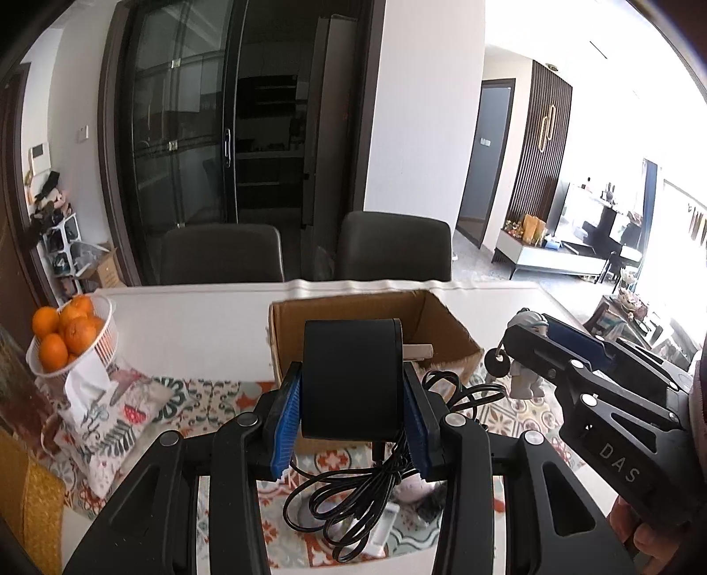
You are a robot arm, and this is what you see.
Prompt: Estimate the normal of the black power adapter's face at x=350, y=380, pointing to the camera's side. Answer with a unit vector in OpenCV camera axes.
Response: (-0.02, -0.35, -0.94)

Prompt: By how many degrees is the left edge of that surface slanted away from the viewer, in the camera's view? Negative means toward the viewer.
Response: 2

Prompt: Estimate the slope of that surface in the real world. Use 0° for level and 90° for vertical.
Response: 37 degrees.

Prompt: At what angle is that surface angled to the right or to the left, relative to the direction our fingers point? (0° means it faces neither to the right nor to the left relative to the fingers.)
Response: Left by 3 degrees.

